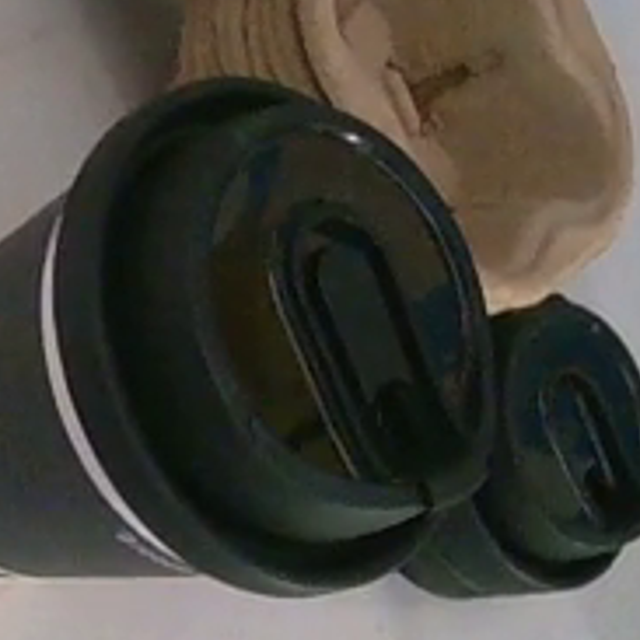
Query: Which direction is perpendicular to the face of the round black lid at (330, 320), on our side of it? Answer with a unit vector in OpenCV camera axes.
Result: x=0.67, y=-0.30, z=-0.68
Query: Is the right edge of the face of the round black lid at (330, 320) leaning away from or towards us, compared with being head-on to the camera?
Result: Away from us
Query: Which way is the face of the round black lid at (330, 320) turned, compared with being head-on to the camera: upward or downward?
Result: Upward
